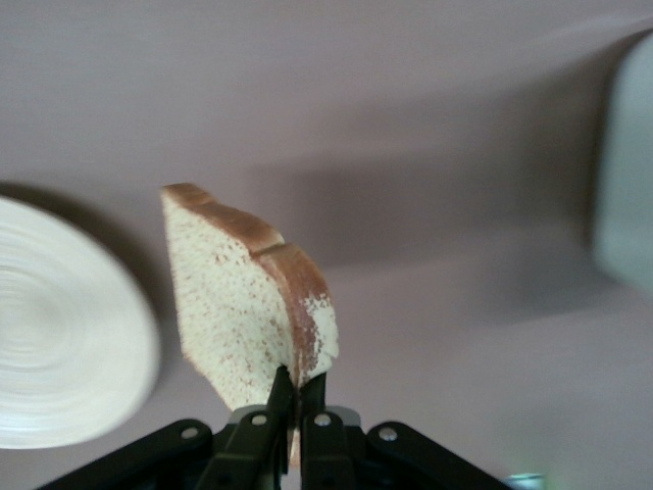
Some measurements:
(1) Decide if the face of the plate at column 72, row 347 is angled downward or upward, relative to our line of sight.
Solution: Downward.
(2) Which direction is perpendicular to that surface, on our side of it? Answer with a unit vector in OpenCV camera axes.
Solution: x=0.04, y=0.39, z=-0.92
